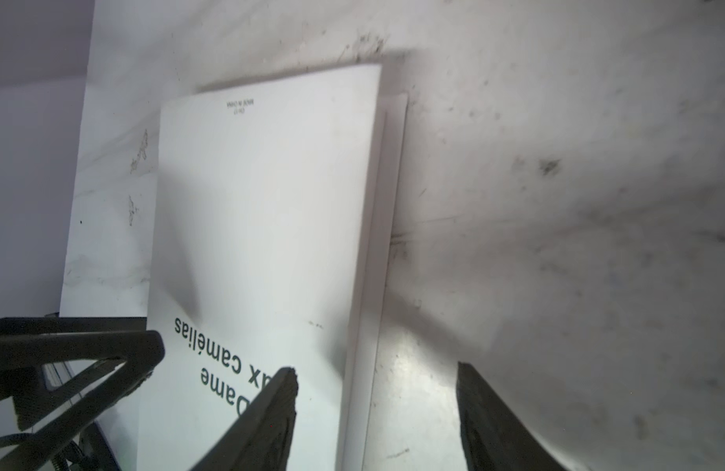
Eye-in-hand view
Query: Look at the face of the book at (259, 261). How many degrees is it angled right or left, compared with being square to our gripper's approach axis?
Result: left by 32 deg
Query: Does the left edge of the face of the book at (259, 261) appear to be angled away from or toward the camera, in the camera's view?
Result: away
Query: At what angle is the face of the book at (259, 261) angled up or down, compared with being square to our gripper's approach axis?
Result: up by 27 deg
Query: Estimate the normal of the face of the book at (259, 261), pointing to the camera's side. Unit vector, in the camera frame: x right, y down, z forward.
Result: x=-0.51, y=0.02, z=-0.86
